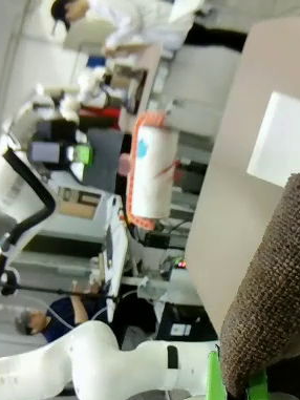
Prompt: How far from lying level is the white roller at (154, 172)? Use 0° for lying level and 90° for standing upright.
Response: 9°

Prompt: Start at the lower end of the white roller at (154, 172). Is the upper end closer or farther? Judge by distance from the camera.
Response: Closer

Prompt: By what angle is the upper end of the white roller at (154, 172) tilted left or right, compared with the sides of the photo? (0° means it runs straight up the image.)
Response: 5° right

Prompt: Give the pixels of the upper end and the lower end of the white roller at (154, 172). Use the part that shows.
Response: (159, 127) and (150, 217)

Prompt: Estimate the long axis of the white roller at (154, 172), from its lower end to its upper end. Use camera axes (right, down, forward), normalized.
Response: x=0.08, y=-0.97, z=-0.23

